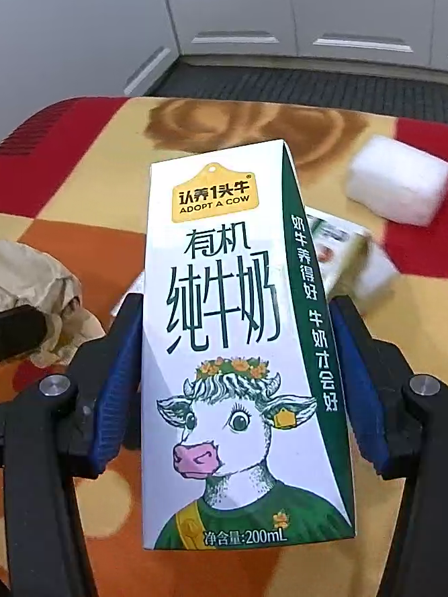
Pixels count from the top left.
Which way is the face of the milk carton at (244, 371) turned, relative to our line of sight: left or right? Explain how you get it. Normal (right, down, forward): [-0.23, -0.40, -0.89]
Result: Left.
